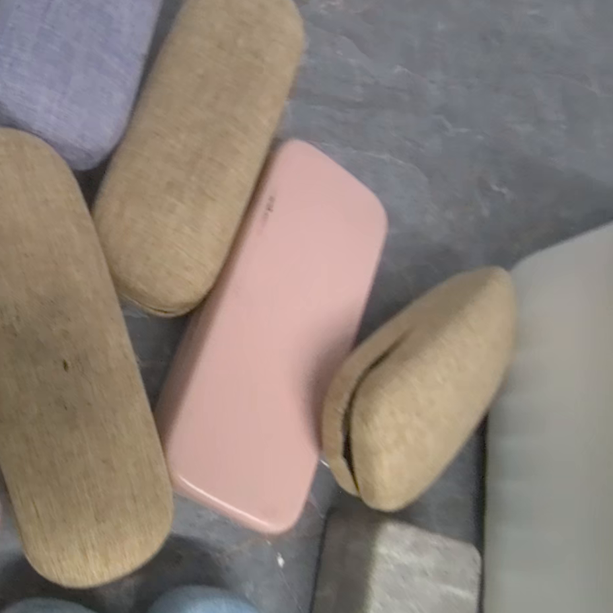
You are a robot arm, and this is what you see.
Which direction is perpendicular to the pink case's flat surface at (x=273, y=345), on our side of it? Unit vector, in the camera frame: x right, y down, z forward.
x=0.64, y=-0.23, z=-0.74
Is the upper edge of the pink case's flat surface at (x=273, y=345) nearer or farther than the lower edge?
farther
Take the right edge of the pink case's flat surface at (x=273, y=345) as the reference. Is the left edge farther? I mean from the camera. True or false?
false
